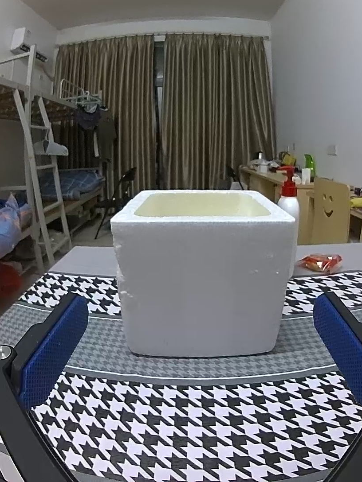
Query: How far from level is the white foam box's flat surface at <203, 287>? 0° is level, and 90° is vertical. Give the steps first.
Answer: Normal (right, down, forward): (-0.04, 0.33, -0.94)
Up: (-0.02, -0.95, -0.31)
Result: 89°
